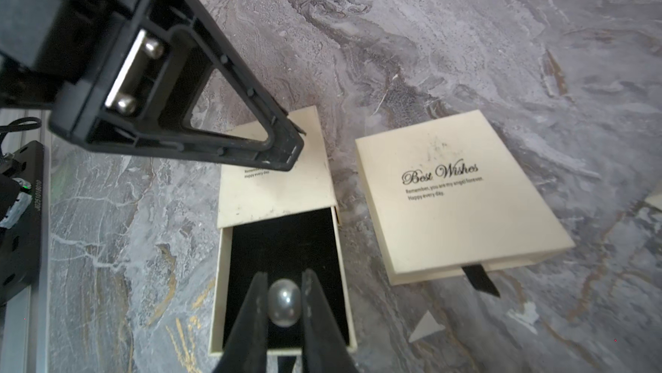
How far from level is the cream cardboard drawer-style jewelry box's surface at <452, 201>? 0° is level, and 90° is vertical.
1°
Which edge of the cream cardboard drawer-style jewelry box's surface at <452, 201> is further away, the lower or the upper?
upper
